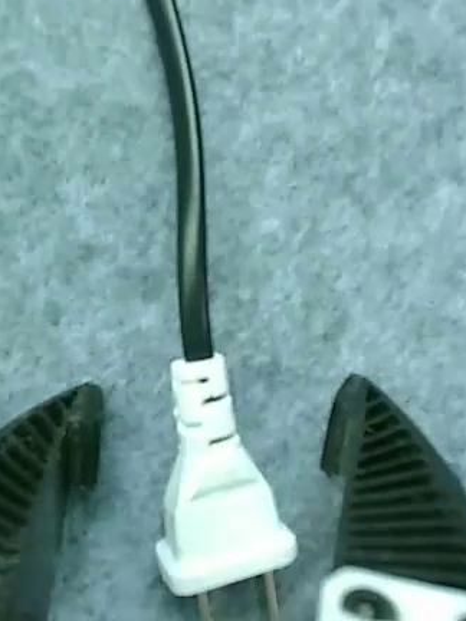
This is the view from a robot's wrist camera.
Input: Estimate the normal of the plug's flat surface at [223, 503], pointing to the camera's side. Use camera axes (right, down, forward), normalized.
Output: [0.27, 0.07, -0.96]
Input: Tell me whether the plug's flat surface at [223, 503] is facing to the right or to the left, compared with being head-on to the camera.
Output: Right
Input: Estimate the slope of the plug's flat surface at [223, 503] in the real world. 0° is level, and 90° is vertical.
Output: 3 degrees
